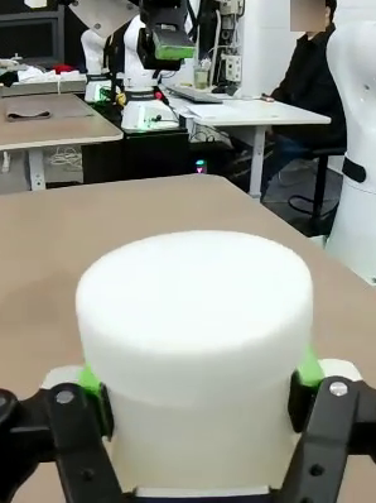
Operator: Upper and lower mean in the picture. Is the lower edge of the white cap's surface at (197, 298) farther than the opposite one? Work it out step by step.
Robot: Normal (right, down, forward): [-0.02, -0.89, -0.46]
Result: no
